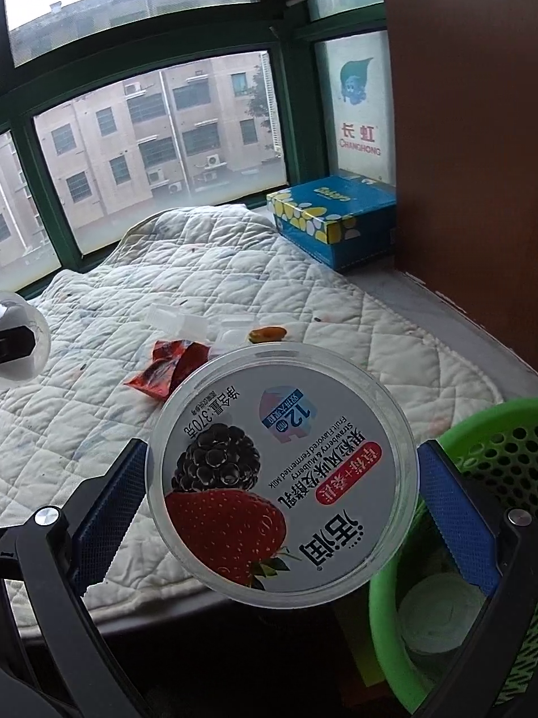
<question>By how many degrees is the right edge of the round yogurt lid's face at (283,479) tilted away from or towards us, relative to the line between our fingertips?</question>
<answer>Towards by 1 degree</answer>
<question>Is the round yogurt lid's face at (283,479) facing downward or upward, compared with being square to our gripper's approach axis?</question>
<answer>Up</answer>
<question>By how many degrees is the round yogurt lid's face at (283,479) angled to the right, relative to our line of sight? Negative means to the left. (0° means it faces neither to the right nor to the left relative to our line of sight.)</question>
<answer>-1</answer>
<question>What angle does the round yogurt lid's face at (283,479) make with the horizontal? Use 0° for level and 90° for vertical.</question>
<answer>27 degrees</answer>
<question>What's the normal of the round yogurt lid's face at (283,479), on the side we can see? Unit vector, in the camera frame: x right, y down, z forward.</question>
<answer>(-0.05, -0.33, -0.94)</answer>
